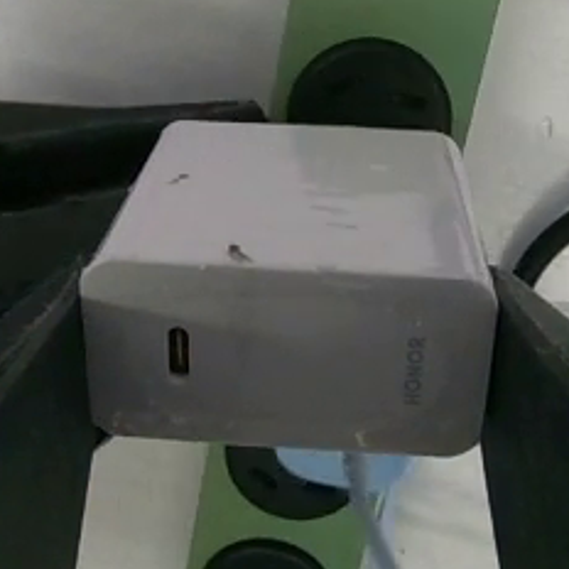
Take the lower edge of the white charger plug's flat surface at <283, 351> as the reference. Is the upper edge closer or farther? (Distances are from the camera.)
closer
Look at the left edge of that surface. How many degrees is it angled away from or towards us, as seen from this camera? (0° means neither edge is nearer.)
away by 7 degrees
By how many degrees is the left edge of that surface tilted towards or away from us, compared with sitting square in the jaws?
away by 5 degrees
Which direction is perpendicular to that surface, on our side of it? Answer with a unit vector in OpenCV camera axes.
(-0.11, 0.38, -0.92)
